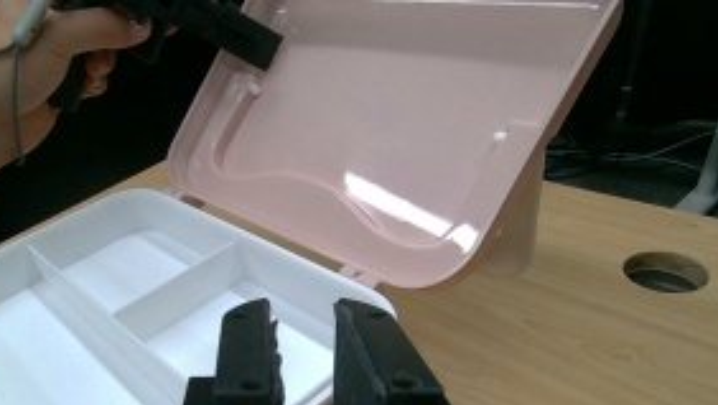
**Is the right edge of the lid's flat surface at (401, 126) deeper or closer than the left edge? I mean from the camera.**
closer

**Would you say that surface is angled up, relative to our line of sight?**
yes

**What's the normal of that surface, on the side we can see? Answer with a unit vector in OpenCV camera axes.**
x=-0.53, y=-0.32, z=-0.78

